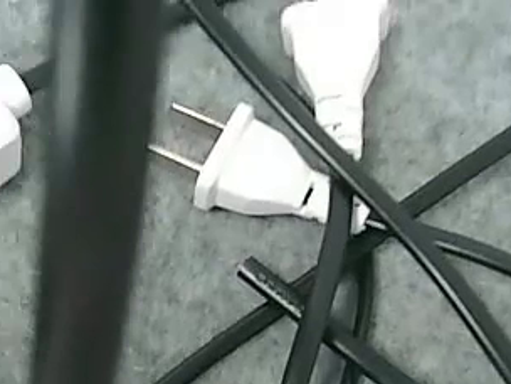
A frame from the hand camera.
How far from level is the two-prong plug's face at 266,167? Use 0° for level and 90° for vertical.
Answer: 5°
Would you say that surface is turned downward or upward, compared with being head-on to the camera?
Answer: up
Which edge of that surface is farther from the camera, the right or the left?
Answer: right
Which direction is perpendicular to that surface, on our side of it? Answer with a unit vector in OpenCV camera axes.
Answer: (0.23, -0.41, -0.88)
